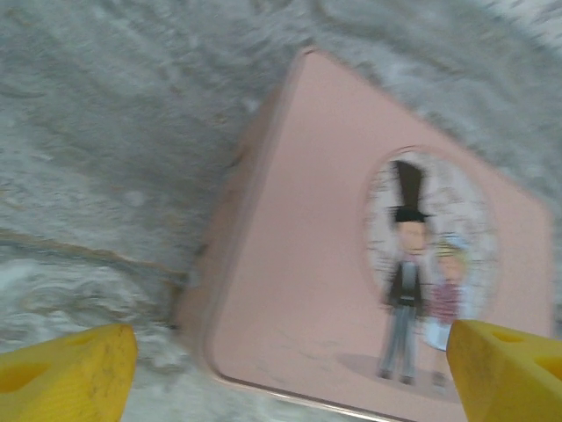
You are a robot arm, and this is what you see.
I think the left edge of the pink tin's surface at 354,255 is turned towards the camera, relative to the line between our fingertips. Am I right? Yes.
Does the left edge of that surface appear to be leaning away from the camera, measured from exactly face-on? No.
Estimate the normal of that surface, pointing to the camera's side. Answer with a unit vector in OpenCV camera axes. x=0.44, y=-0.20, z=-0.88
